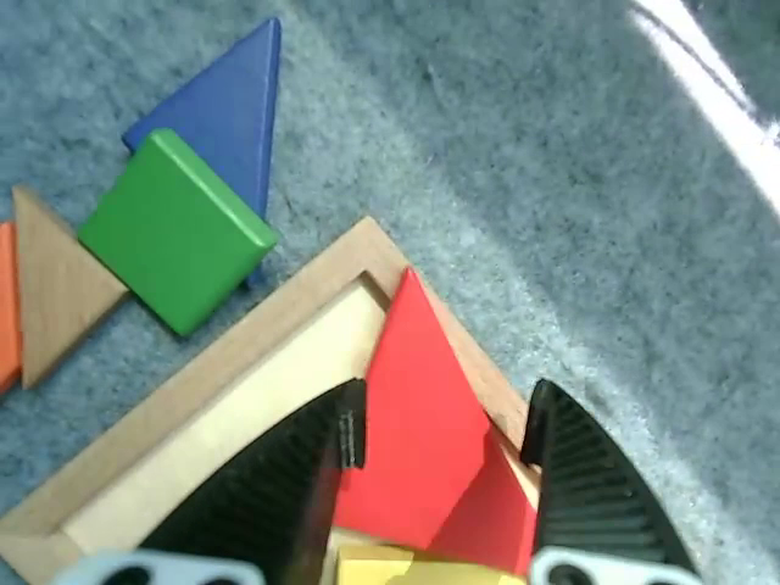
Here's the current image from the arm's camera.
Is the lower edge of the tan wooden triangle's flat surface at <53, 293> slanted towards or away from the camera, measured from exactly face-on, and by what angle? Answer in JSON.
{"direction": "away", "degrees": 4}
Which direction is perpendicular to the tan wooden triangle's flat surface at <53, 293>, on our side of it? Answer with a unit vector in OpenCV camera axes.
[0.11, 0.07, -0.99]
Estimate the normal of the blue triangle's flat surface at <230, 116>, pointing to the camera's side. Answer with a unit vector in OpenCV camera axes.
[0.10, 0.06, -0.99]
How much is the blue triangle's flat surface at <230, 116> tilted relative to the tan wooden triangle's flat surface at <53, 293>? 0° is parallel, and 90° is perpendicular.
1°
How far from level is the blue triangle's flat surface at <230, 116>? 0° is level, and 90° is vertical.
1°
